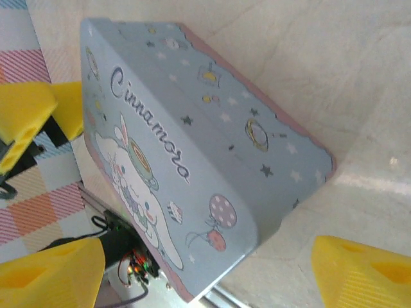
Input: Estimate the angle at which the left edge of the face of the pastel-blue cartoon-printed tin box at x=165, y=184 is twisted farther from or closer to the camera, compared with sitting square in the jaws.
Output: 46° farther
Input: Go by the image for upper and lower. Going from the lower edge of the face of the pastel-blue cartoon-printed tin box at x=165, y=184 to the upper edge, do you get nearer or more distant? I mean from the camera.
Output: nearer
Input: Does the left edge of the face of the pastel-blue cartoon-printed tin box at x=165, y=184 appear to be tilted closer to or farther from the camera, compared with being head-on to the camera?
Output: farther
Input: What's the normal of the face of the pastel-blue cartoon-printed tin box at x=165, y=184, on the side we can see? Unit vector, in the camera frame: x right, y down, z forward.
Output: x=-0.72, y=0.29, z=-0.63
